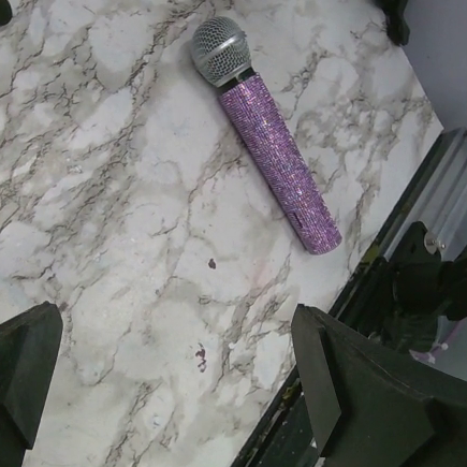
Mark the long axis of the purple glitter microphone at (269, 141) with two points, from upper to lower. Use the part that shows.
(203, 23) and (329, 251)
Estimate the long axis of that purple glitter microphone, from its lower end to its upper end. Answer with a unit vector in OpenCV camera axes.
[-0.51, -0.81, -0.30]
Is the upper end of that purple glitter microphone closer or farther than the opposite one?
closer
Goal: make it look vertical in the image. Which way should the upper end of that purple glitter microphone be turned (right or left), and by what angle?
turn it 29 deg right
